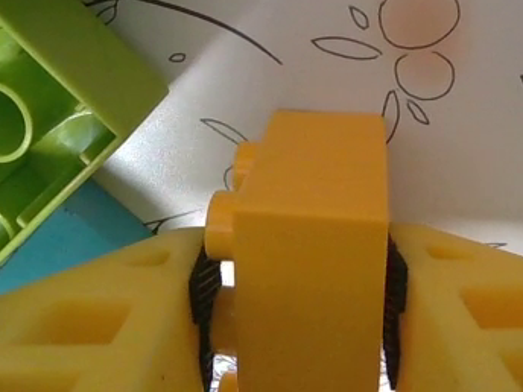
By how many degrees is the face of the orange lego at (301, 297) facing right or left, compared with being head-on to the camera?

6 degrees left

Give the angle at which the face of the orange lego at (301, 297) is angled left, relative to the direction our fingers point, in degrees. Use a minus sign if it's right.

5

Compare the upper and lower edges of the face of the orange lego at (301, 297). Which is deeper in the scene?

lower

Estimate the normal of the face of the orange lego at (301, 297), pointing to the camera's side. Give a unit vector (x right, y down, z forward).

(-0.13, 0.54, -0.83)

